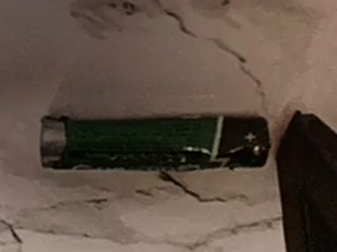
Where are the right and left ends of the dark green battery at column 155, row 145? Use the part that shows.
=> column 268, row 137 and column 41, row 145
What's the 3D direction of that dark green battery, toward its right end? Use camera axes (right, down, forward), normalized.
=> [1.00, -0.03, 0.06]
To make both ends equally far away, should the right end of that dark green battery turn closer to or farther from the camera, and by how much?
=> Turn it 2 degrees closer to the camera.
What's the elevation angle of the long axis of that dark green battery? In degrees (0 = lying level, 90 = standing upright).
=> 0 degrees.
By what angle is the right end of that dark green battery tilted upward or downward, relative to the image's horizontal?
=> 2 degrees up.
